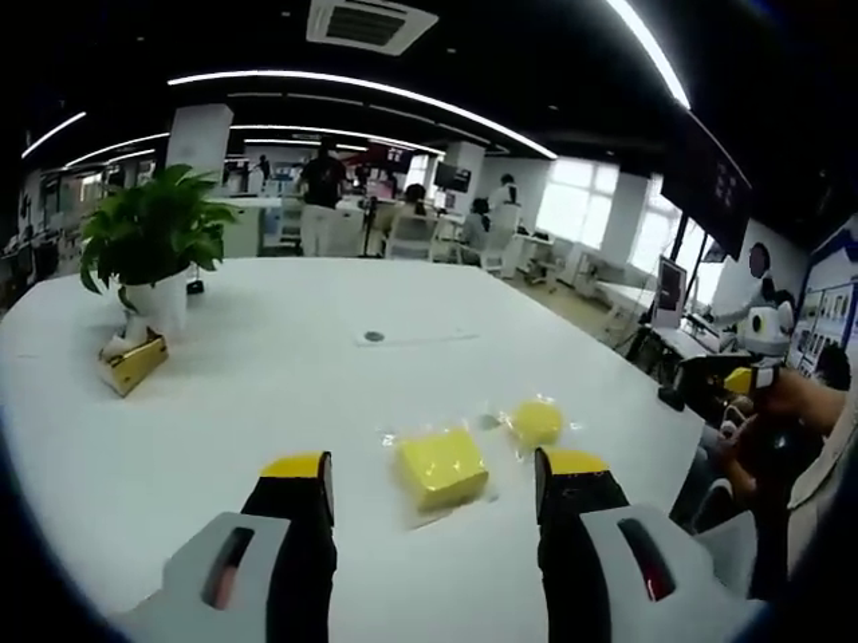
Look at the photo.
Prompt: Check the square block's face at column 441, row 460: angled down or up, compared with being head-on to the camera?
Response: Up.

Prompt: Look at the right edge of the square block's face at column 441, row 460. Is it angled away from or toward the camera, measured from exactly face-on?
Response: Away from the camera.

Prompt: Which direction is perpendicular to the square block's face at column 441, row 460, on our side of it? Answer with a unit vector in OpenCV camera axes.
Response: [0.19, -0.89, -0.42]

